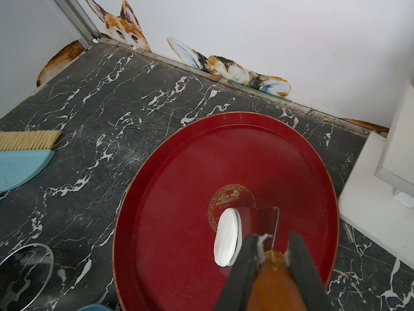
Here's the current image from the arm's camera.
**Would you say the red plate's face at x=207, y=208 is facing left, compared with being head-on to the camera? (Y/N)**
Y

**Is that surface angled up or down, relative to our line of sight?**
Up

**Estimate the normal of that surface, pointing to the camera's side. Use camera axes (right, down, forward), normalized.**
x=-0.28, y=-0.46, z=-0.84

